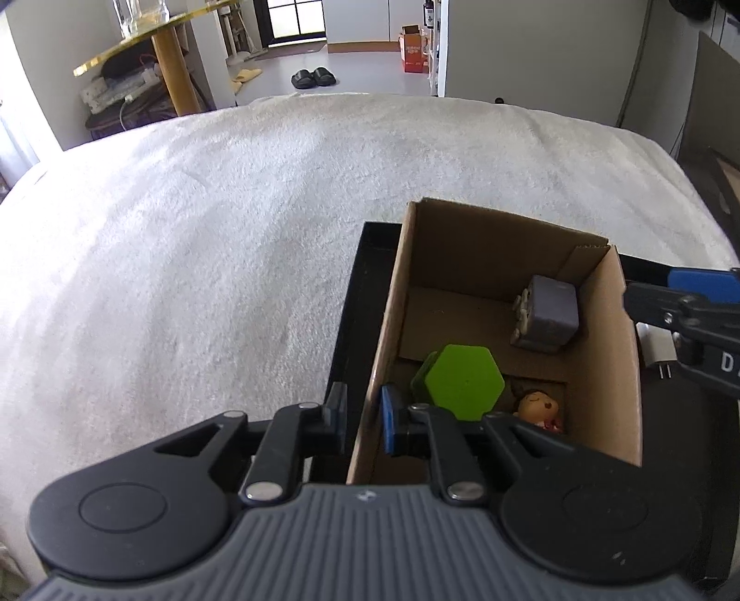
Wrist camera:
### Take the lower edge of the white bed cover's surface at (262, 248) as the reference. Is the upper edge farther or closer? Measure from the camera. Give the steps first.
Normal (right, down, forward): [-0.05, -0.58, -0.81]
Result: Farther

